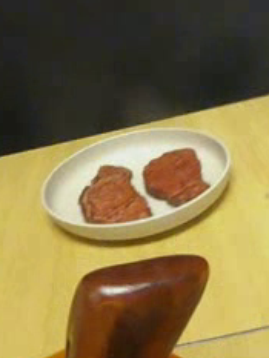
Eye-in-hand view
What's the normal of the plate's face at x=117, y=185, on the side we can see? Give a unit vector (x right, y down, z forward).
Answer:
(-0.24, -0.83, -0.49)
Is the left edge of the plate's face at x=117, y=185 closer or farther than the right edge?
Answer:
farther
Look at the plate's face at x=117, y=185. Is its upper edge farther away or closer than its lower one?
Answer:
farther away
